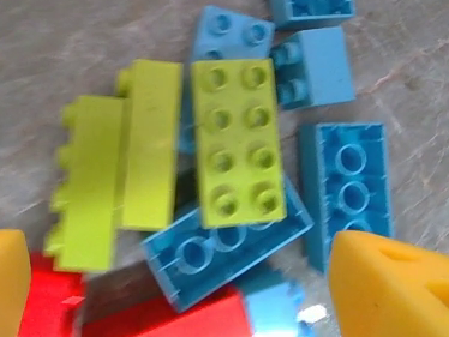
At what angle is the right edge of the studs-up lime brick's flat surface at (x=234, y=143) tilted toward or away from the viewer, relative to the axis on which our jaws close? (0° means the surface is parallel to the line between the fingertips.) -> 10 degrees away from the viewer
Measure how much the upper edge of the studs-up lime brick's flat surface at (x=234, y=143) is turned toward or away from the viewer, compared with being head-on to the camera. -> 0 degrees
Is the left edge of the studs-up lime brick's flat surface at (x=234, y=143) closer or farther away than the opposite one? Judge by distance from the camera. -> closer
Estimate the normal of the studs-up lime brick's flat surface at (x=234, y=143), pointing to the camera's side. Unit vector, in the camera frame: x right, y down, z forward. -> [0.25, 0.05, -0.97]
